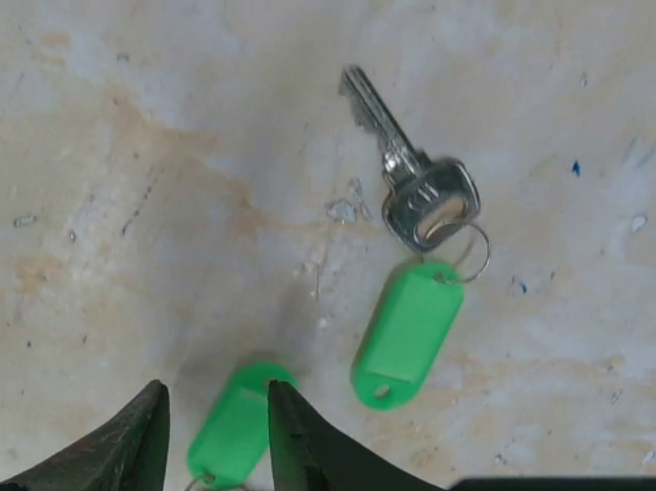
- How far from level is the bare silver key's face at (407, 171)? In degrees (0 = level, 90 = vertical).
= 3 degrees.
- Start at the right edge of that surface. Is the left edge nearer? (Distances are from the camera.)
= Yes.
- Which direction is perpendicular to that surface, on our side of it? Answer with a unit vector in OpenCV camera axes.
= (0.22, 0.19, -0.96)
